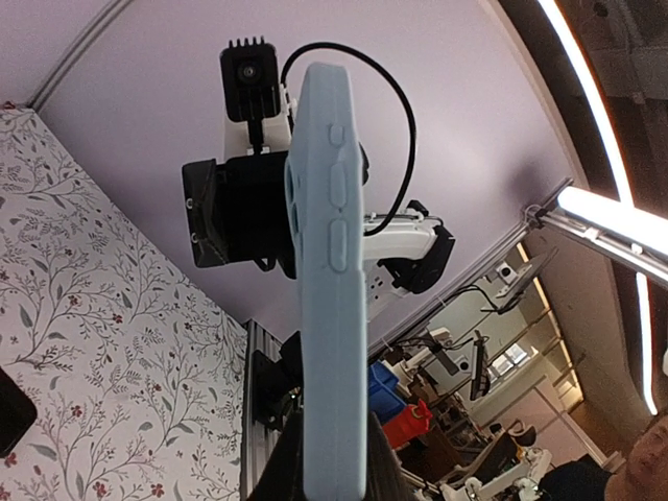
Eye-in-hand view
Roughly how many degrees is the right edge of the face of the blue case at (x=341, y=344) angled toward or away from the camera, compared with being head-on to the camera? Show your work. Normal (right, down, forward): [0.10, -0.25, -0.96]
Result: away from the camera by 7 degrees
